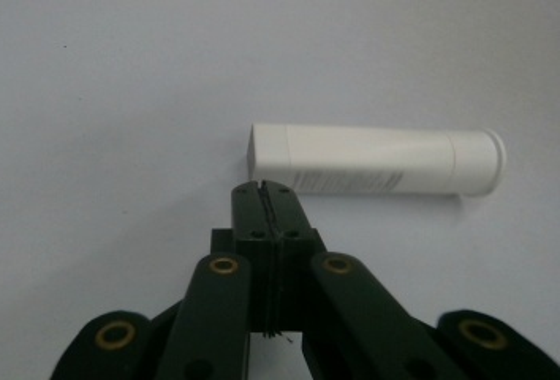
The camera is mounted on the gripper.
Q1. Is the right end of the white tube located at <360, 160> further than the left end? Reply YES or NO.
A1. YES

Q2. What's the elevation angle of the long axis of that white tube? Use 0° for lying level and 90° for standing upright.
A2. 2°

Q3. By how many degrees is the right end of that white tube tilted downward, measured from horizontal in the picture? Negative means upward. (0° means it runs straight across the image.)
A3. 2

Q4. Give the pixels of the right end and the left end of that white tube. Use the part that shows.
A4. <503, 166> and <247, 156>

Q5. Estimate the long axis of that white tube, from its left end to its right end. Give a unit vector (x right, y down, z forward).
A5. [0.98, 0.03, 0.21]

